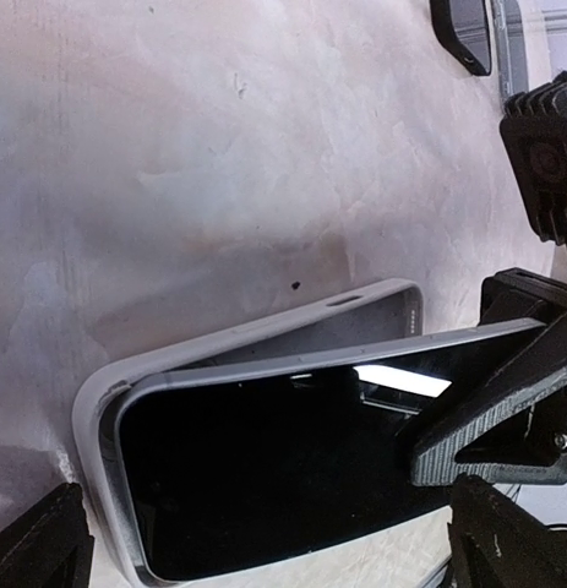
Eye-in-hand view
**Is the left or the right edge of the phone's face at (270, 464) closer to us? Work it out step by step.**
Normal (right, down, forward): (0.34, 0.23, -0.91)
Result: left

